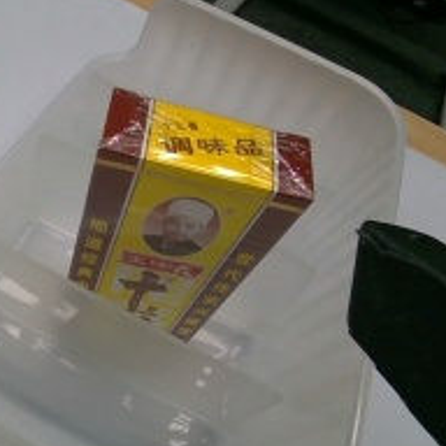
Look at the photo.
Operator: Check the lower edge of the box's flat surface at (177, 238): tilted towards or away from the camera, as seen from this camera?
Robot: Away from the camera.
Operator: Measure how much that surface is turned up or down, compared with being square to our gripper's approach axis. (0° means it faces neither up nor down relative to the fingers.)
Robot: 37° down.
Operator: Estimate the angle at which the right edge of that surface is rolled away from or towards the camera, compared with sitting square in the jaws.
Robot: 8° towards the camera.
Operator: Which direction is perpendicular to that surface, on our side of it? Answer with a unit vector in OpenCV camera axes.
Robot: [-0.03, 0.82, -0.57]
